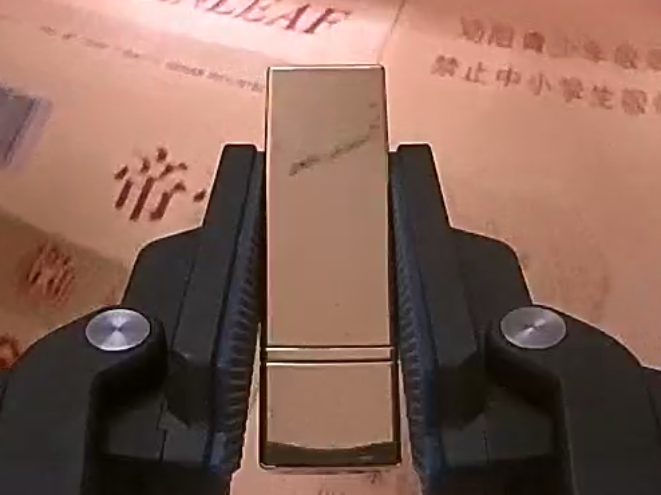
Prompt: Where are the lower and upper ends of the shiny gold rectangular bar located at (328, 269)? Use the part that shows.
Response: (337, 470) and (320, 65)

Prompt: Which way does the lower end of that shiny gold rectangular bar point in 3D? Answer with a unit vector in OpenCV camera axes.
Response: x=0.04, y=0.94, z=-0.33

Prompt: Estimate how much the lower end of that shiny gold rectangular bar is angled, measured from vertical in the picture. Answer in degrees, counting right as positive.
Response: 2

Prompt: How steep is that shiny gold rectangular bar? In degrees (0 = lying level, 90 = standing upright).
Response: 0 degrees

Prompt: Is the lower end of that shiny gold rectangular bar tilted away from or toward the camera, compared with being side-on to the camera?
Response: toward the camera

